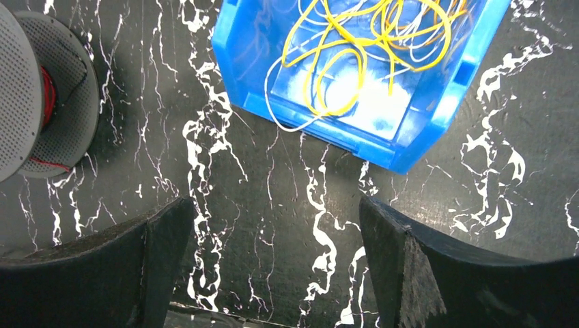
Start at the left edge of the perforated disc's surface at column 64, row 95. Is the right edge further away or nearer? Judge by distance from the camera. Nearer
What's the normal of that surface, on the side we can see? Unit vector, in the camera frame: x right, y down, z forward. (-0.25, 0.10, -0.96)
